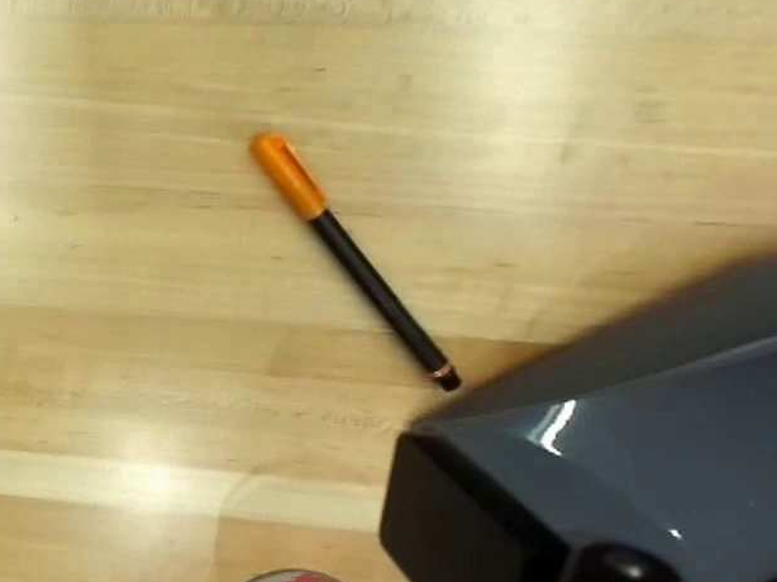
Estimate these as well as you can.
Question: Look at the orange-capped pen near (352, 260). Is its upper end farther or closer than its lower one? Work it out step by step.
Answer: Ends: upper (256, 136); lower (454, 390)
Axis, lower to upper (right, down, forward): (-0.54, -0.75, -0.39)
Result: closer

